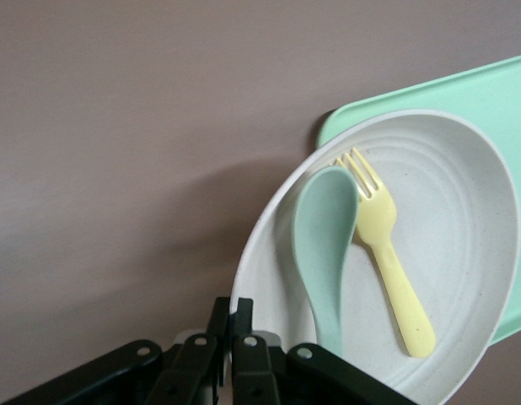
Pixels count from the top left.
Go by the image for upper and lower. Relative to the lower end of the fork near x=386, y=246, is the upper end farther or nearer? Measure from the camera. nearer
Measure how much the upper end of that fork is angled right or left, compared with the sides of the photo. 17 deg left
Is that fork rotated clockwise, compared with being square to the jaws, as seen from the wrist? no
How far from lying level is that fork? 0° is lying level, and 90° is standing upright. 6 deg
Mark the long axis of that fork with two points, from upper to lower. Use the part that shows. x=355, y=147 and x=420, y=357
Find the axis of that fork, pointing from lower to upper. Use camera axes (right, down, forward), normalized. (-0.38, -0.88, -0.29)
